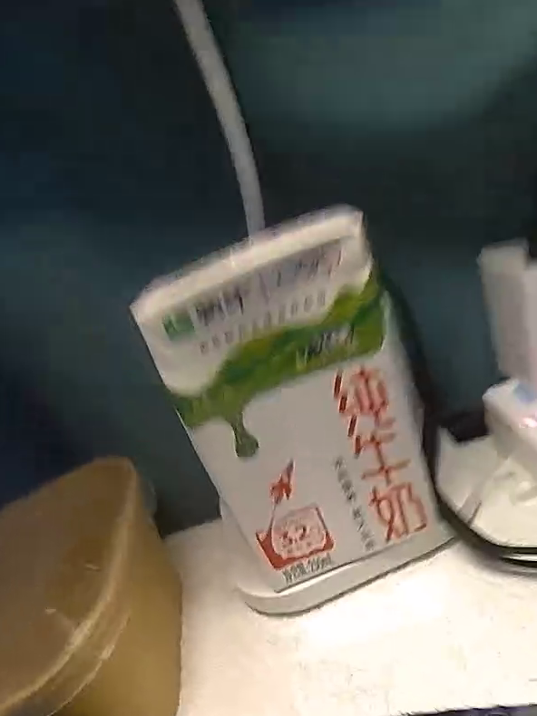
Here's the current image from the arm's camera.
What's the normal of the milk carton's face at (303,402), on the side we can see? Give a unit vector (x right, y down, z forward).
[-0.01, 0.33, -0.94]
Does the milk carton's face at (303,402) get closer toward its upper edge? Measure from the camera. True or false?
true
